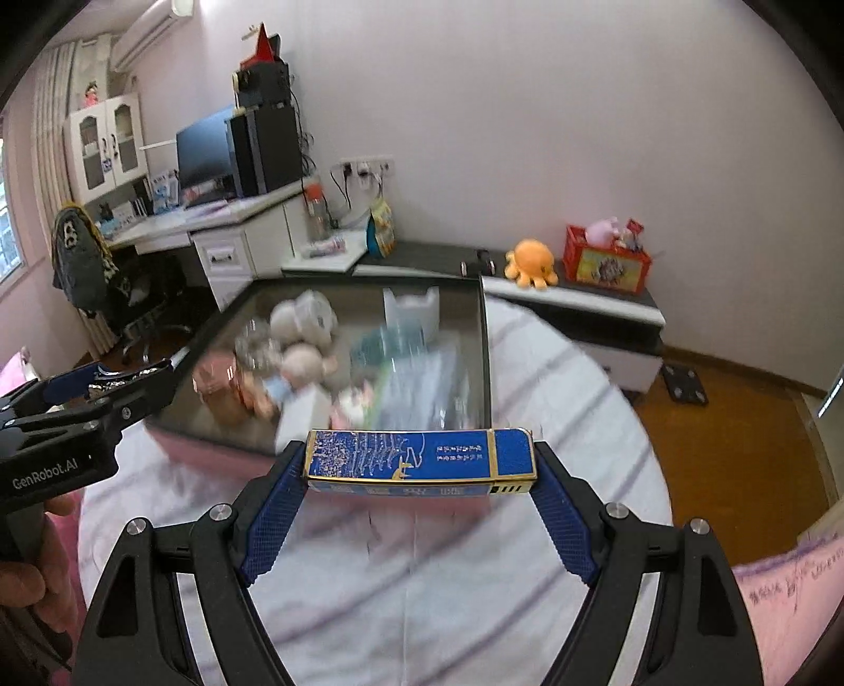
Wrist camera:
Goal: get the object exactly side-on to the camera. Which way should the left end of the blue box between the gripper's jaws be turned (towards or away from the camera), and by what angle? Turn it towards the camera by 5 deg
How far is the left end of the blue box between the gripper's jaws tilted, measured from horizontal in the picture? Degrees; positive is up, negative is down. 1
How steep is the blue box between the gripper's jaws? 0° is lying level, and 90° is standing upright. 2 deg
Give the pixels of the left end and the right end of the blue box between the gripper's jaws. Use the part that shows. <303, 459> and <537, 462>
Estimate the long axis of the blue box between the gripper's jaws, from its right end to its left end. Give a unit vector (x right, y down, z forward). [-1.00, 0.02, 0.08]
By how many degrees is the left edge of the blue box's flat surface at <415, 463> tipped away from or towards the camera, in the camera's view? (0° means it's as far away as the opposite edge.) Away by 6 deg
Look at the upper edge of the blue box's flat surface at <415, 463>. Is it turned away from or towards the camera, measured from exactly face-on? Away
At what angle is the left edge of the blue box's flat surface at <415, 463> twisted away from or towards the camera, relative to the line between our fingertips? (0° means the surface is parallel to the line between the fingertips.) Away by 5 deg
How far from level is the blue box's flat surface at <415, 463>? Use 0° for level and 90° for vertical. 6 deg
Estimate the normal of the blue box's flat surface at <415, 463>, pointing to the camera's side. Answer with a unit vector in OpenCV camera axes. [-0.07, -0.72, -0.69]
